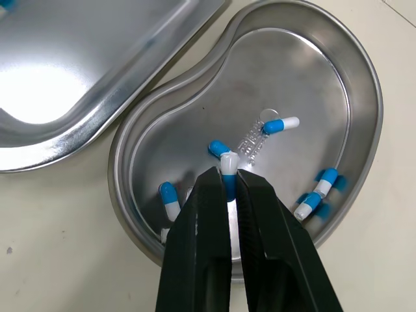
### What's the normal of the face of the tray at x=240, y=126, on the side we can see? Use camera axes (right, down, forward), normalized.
(0.28, -0.17, -0.95)

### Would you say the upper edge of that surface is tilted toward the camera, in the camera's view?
no

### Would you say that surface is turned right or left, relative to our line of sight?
right

